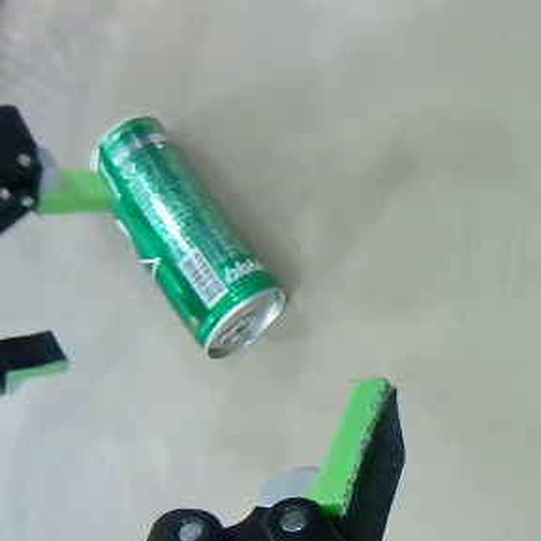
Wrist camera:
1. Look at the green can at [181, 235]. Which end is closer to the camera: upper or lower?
Lower.
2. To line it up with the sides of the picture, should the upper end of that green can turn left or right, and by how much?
Turn it 32 degrees right.
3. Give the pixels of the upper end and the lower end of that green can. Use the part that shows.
[117, 126] and [253, 341]
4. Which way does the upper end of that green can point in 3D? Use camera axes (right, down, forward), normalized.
[-0.57, -0.75, 0.35]
